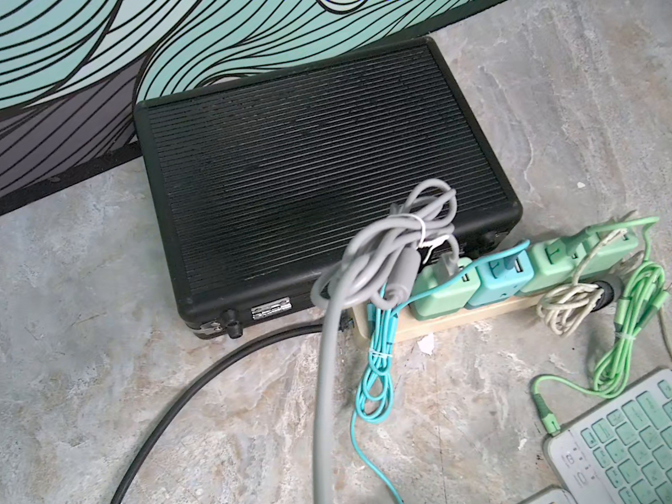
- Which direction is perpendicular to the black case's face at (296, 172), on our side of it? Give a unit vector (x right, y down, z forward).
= (0.07, -0.48, -0.87)
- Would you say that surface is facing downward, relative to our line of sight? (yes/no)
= no
